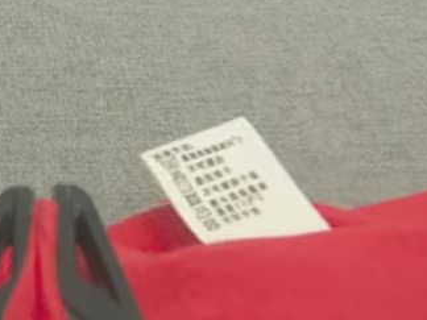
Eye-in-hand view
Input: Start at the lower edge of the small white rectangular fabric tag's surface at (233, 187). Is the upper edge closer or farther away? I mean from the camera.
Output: Farther away.
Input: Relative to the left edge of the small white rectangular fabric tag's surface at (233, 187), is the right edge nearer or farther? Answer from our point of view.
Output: Farther.
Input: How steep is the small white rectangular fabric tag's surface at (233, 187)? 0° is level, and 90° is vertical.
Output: 10°.
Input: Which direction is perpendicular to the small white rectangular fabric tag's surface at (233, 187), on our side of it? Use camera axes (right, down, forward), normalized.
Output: x=0.26, y=-0.56, z=-0.79
